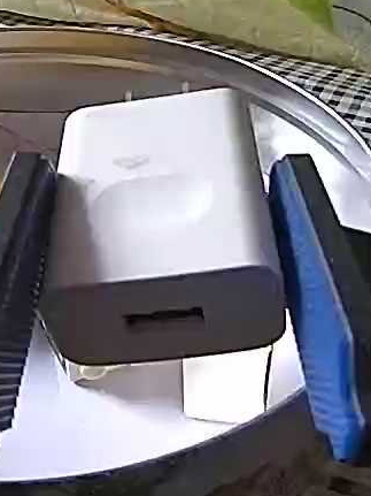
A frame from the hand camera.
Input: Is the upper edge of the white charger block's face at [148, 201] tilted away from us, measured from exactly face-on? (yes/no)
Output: yes
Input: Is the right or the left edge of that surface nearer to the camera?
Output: the right edge
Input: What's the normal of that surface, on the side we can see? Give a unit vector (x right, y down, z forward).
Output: x=-0.15, y=-0.56, z=-0.81
